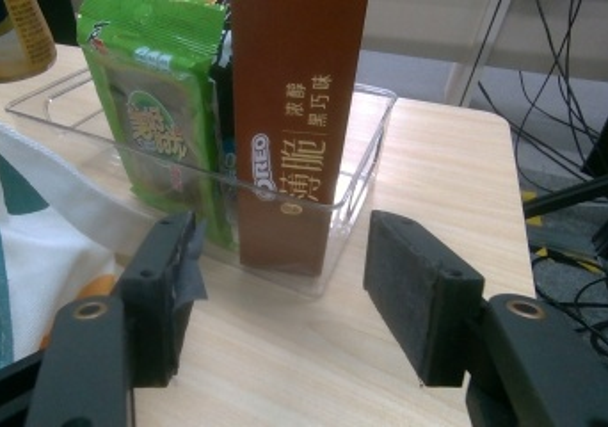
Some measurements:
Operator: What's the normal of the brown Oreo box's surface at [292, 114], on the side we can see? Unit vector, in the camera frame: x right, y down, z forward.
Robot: x=-0.10, y=0.64, z=-0.76
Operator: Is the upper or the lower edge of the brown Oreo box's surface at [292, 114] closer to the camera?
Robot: Upper
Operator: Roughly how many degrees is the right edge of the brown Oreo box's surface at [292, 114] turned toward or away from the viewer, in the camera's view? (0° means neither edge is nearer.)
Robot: 7° toward
